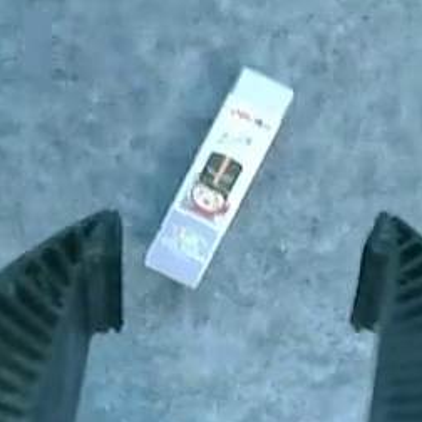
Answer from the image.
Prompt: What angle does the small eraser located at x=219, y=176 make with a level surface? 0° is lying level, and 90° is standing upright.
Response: 0°

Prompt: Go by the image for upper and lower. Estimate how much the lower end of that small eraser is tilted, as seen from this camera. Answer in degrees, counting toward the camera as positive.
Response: -4

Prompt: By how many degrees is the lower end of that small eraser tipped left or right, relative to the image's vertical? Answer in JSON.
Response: {"direction": "left", "degrees": 26}

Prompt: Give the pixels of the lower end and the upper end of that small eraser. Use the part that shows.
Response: x=169, y=277 and x=268, y=77

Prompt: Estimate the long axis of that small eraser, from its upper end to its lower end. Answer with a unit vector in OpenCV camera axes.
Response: [-0.44, 0.89, 0.11]

